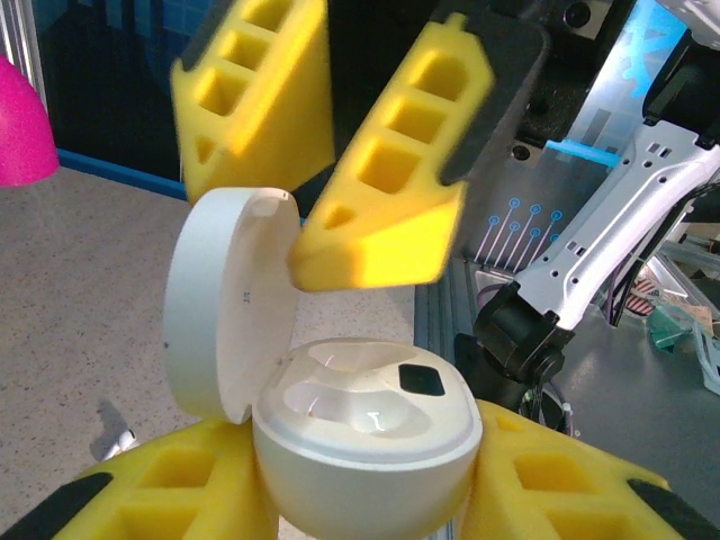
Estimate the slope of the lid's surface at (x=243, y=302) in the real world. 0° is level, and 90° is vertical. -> 77°
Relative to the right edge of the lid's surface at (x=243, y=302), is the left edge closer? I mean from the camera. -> yes
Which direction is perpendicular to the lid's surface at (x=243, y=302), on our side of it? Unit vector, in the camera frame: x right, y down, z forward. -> [1.00, 0.06, -0.06]
